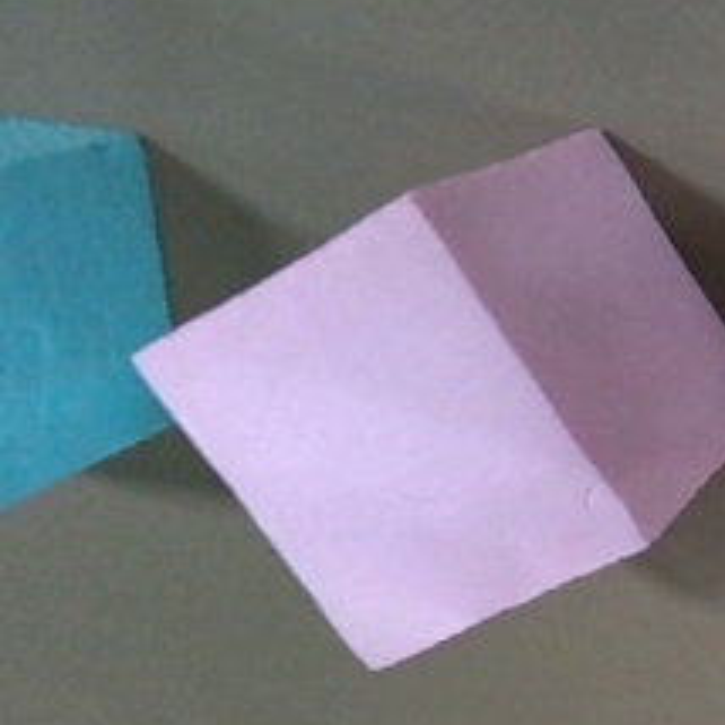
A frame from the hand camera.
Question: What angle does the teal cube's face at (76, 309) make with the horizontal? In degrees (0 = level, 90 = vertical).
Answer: 83 degrees

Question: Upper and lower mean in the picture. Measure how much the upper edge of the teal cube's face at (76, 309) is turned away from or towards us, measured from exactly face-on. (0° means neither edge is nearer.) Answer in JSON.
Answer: {"direction": "away", "degrees": 2}

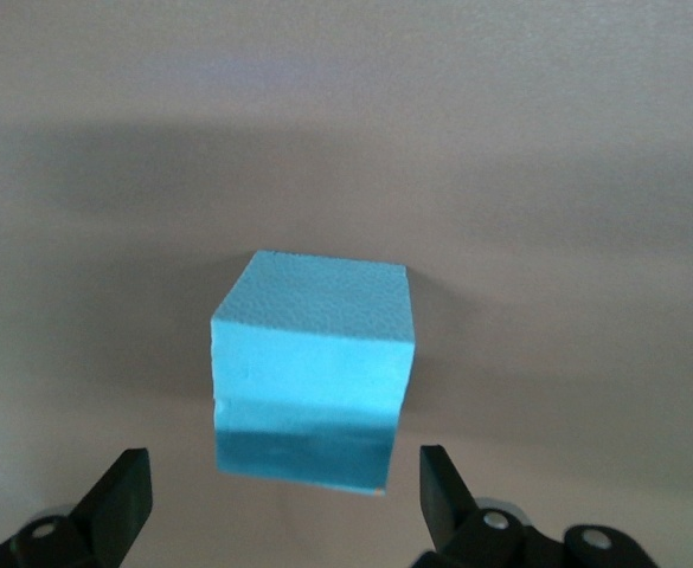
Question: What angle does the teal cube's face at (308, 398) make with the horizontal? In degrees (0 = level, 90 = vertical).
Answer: 3 degrees

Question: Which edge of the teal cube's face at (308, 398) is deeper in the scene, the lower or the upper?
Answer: Lower

